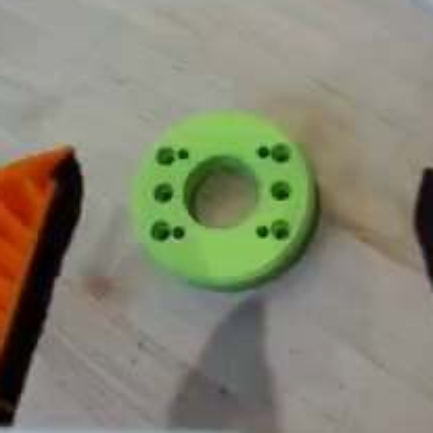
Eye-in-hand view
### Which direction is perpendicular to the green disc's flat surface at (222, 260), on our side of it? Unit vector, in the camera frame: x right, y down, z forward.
(-0.17, -0.29, -0.94)

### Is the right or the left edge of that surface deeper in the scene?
the left edge

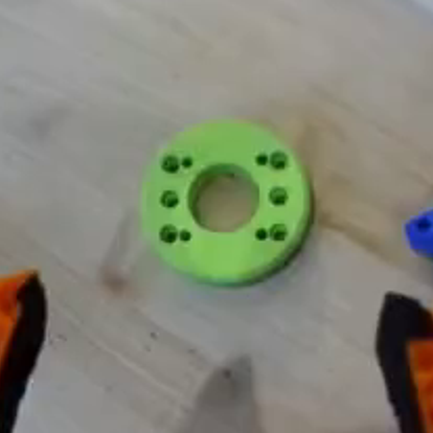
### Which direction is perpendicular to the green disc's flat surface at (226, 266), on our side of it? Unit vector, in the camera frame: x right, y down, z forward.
(-0.15, -0.25, -0.95)

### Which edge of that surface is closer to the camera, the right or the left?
the right edge

